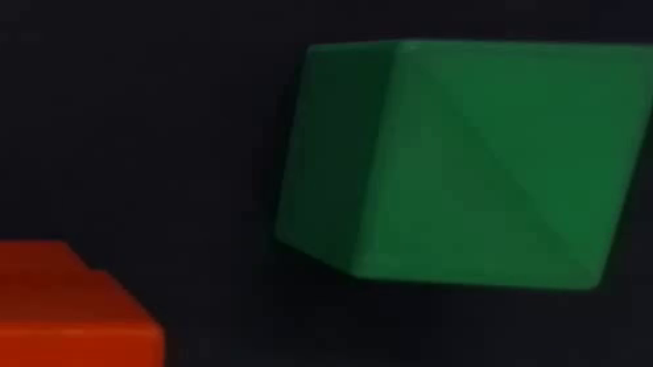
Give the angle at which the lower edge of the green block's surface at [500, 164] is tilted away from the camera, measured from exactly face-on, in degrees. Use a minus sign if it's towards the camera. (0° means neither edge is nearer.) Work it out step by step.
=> Normal (right, down, forward): (0.30, 0.16, -0.94)
Result: 10
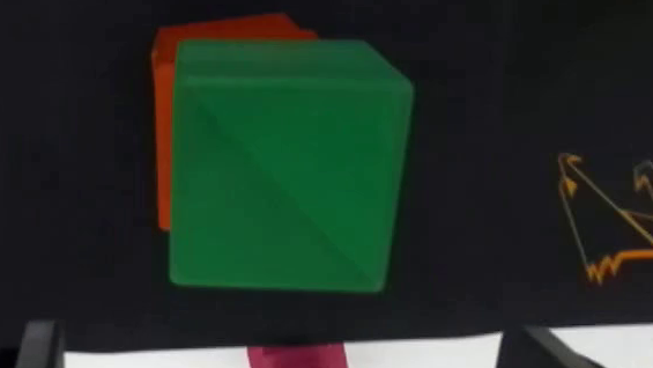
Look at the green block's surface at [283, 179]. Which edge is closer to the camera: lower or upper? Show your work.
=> Normal (right, down, forward): (0.04, 0.37, -0.93)
Result: upper
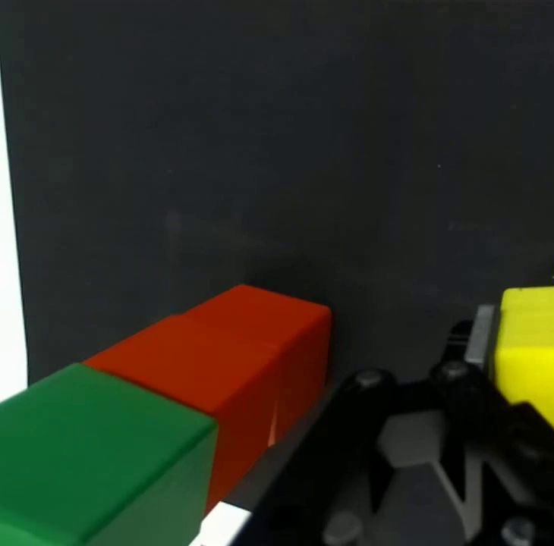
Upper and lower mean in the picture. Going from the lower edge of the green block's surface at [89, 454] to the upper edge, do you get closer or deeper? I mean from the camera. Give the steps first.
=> Normal (right, down, forward): (0.15, -0.90, -0.40)
Result: deeper
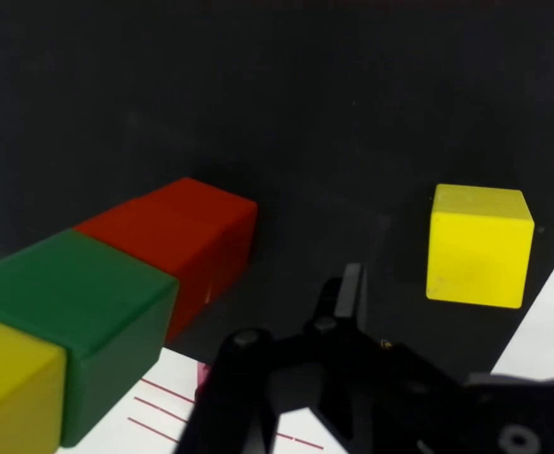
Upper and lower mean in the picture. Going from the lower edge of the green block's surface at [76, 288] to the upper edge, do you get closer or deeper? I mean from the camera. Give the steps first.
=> Normal (right, down, forward): (0.29, -0.83, -0.47)
Result: deeper
